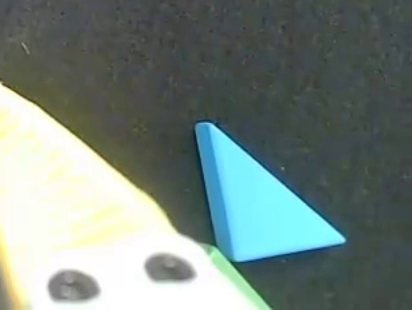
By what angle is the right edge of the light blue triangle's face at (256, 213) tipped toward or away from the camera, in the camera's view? 35 degrees away.
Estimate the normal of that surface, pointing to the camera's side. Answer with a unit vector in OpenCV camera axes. [0.51, -0.03, -0.86]
